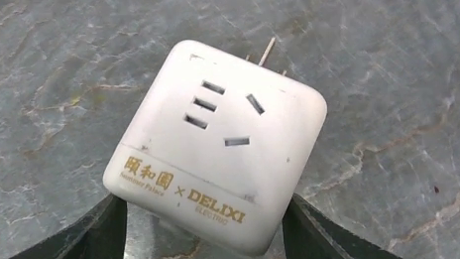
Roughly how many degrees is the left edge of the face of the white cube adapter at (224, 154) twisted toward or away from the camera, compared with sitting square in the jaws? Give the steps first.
Normal (right, down, forward): x=0.03, y=-0.27, z=-0.96
Line between the fingertips: x=1.00, y=-0.01, z=0.05
Result: 1° away
